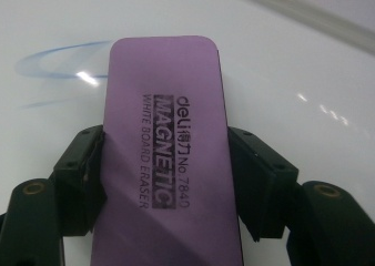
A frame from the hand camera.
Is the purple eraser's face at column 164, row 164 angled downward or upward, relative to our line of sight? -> up
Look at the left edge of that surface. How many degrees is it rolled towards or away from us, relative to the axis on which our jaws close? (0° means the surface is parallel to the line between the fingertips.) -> 5 degrees away
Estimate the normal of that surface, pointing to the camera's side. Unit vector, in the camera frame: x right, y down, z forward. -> (0.10, -0.33, -0.94)
